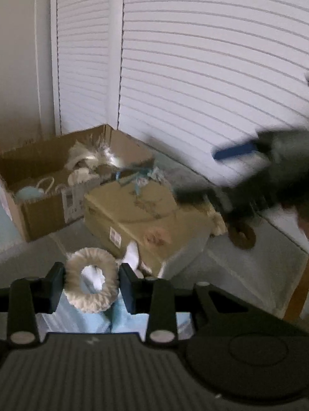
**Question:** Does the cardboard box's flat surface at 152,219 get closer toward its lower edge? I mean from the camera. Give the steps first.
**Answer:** Normal (right, down, forward): x=0.17, y=-0.76, z=-0.63
Result: Yep

